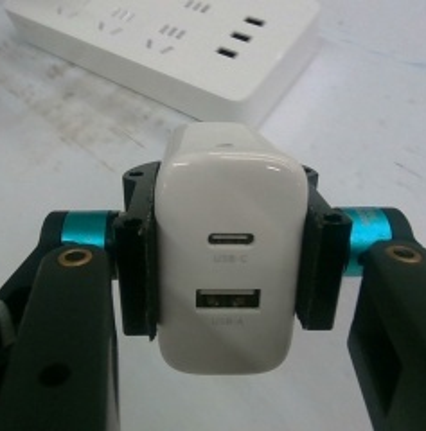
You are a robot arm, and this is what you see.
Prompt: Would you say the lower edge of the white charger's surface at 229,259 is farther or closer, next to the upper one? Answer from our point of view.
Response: Farther

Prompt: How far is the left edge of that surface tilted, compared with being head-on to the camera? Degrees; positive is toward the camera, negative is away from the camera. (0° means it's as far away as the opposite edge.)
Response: 5

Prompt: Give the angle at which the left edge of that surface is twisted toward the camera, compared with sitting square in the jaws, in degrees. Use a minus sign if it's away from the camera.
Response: -2

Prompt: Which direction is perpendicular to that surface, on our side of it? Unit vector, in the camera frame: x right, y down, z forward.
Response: x=0.04, y=0.28, z=-0.96

